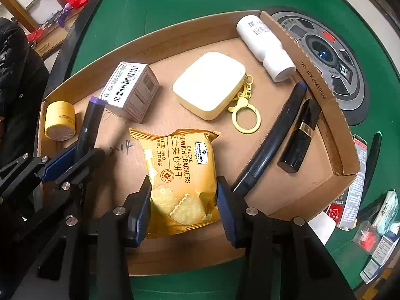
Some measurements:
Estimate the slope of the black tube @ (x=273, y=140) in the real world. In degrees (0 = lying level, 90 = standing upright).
2 deg

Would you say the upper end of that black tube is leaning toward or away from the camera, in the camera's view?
away

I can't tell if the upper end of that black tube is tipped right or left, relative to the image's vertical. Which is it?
right

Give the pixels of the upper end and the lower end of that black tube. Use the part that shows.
(x=303, y=82) and (x=236, y=194)

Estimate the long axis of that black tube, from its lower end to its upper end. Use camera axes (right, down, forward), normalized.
(0.62, -0.78, 0.09)

